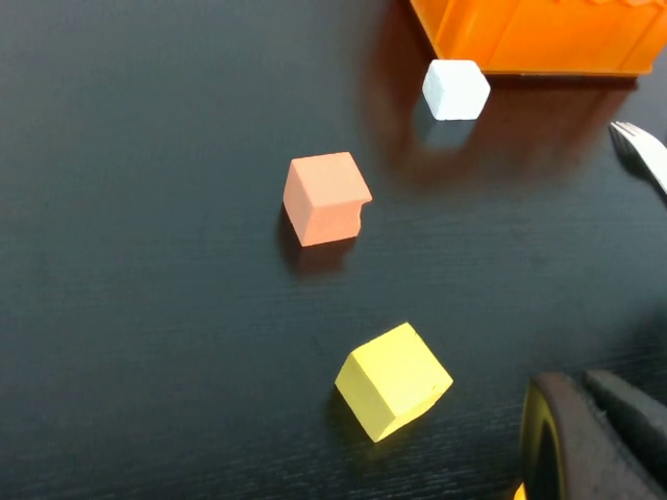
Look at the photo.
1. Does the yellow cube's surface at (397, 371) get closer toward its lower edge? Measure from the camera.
Yes.
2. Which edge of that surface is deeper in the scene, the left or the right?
The right edge.
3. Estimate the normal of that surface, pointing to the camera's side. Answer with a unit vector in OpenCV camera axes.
[0.18, -0.59, -0.79]
